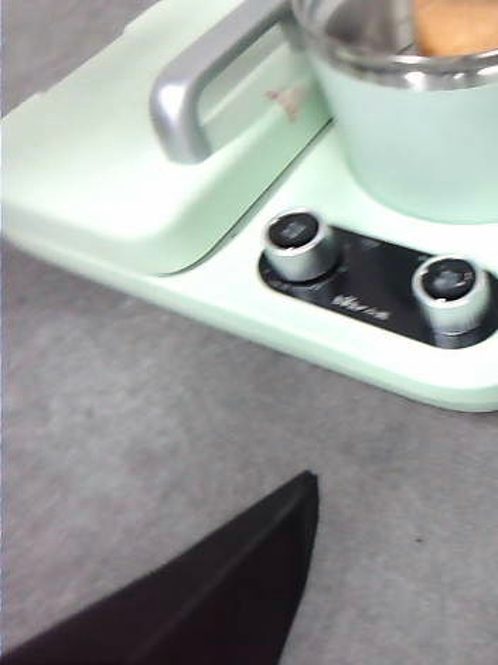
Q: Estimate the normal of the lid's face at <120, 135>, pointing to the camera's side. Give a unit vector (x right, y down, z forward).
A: [-0.36, -0.59, -0.72]
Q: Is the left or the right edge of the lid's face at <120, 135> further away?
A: The left edge
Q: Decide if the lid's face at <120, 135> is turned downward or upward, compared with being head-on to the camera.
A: Upward
